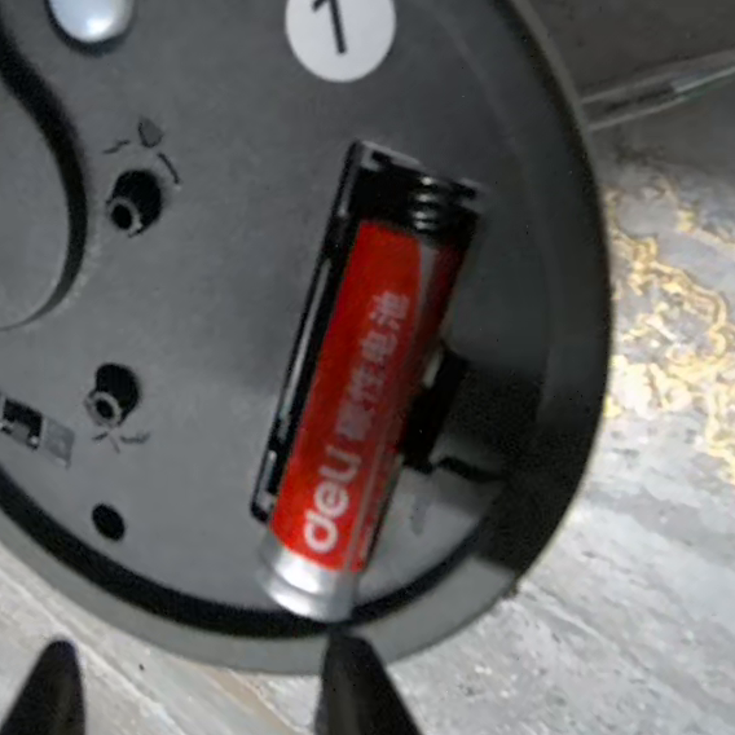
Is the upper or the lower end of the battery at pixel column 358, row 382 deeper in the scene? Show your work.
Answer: Ends: lower column 296, row 613; upper column 415, row 166
Axis, upper to lower (right, down, forward): (-0.27, 0.90, 0.35)
Result: The lower end.
